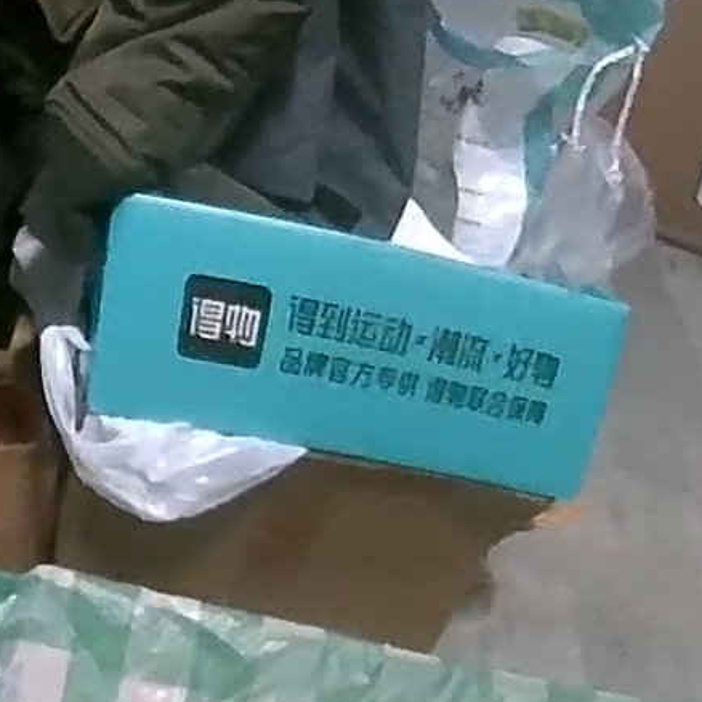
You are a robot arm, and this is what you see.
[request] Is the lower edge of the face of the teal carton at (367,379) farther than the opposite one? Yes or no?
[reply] Yes.
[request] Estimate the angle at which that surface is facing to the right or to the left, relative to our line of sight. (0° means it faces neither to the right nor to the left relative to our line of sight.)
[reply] 14° to the right.
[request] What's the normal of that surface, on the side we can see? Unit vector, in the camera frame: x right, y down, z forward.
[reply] (0.22, 0.35, -0.91)
